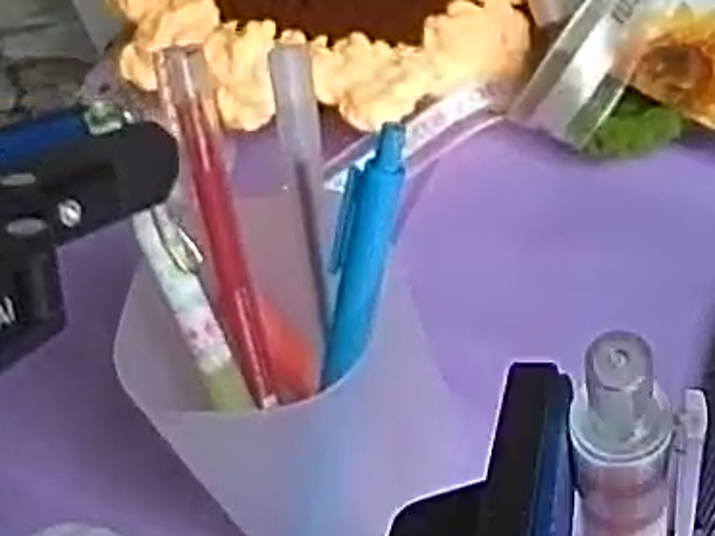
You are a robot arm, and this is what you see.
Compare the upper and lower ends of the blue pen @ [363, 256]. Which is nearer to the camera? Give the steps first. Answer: Ends: upper [390, 122]; lower [337, 391]
Axis, lower to upper (right, down, forward): [0.19, -0.93, -0.32]
Result: upper
